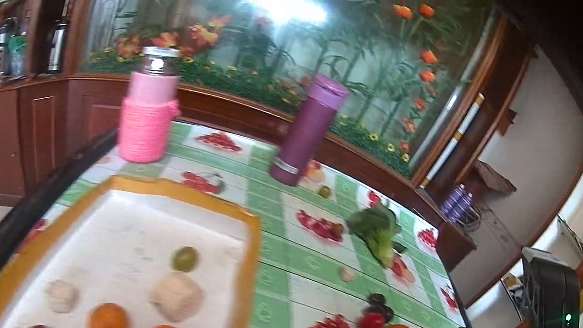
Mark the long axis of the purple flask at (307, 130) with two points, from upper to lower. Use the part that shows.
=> (332, 79) and (281, 182)
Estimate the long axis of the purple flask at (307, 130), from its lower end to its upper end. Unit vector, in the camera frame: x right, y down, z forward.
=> [0.42, -0.85, -0.31]
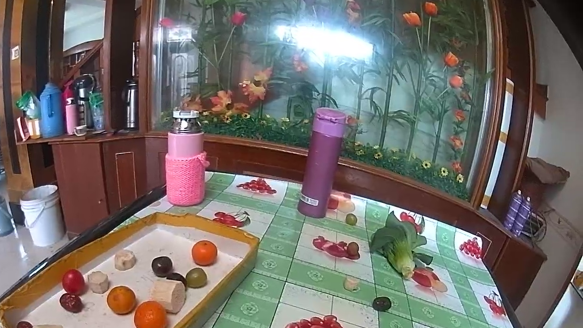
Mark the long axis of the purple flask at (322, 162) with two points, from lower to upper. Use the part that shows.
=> (310, 217) and (331, 107)
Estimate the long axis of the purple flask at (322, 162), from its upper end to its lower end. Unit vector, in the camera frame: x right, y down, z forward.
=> [-0.18, 0.96, 0.21]
